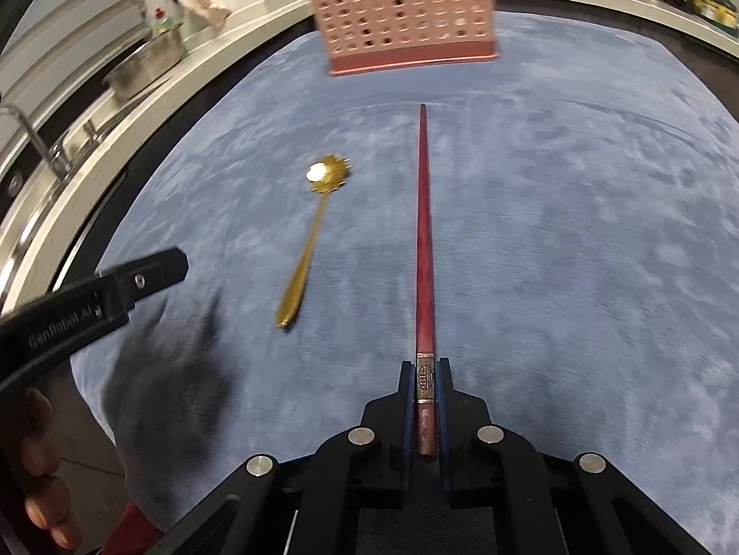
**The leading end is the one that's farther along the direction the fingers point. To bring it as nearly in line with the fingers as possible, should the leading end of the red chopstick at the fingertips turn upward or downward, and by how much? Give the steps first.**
Ends: upper (423, 104); lower (426, 458)
Axis, lower to upper (right, down, forward): x=0.08, y=-0.82, z=0.56
Fingers: x=0.17, y=-0.22, z=0.96
Result: Turn it down by 43°

